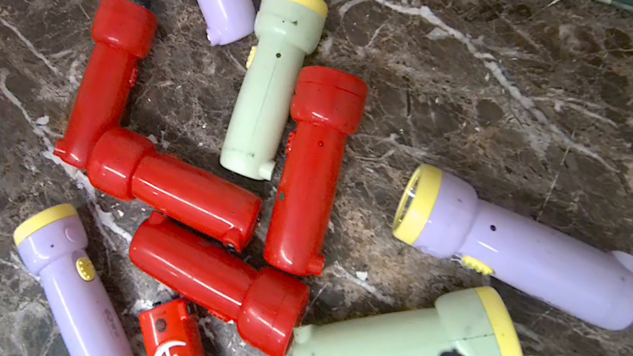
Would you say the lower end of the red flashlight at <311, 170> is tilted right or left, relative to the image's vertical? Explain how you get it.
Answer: Ends: lower <286, 271>; upper <336, 70>
Result: Left
